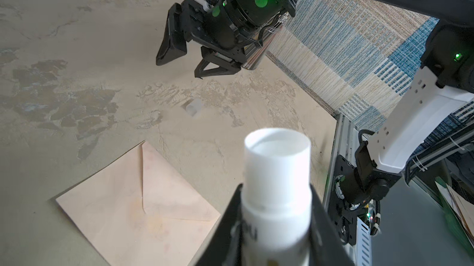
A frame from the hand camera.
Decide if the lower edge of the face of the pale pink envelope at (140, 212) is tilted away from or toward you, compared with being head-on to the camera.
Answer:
Toward me
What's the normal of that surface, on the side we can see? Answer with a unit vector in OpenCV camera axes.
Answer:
[0.42, -0.51, -0.75]
